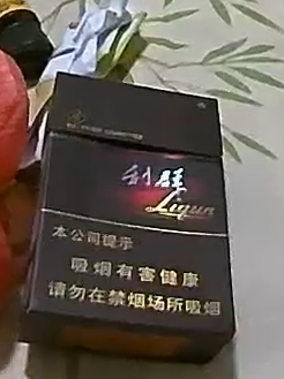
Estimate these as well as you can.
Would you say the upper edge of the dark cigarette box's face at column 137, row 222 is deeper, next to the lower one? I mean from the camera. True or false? true
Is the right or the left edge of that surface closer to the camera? left
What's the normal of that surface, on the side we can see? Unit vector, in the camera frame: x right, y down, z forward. [0.26, -0.57, -0.78]
